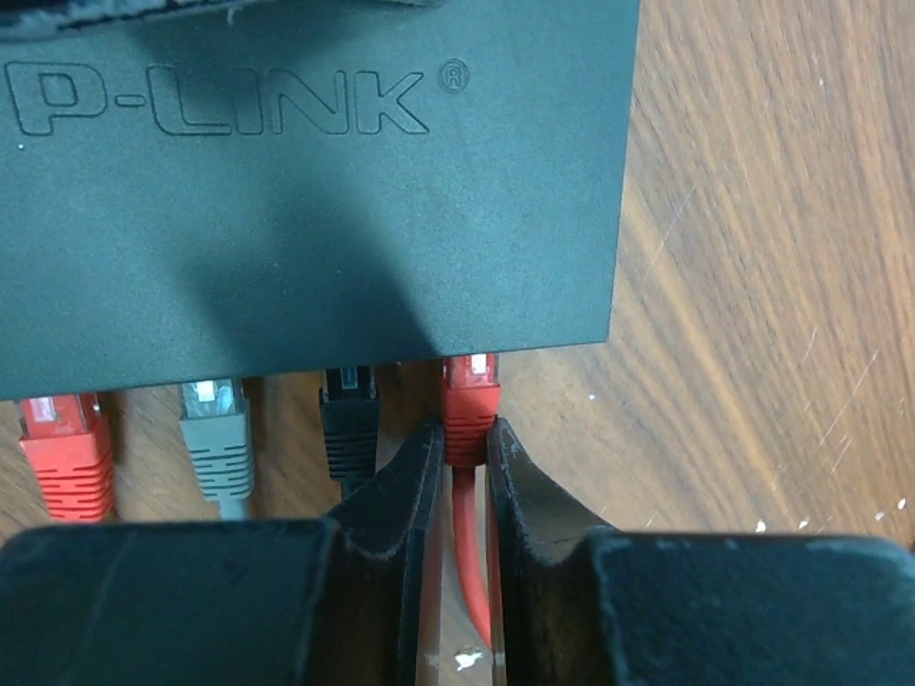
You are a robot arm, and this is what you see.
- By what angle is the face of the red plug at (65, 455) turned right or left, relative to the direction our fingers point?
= right by 21 degrees
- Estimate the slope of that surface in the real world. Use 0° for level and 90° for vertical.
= 3 degrees
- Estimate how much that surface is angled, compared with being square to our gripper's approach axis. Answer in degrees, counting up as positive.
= 30
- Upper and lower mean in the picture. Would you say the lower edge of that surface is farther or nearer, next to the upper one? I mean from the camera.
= farther
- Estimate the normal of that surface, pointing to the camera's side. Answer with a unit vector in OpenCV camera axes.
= [0.29, 0.32, -0.90]
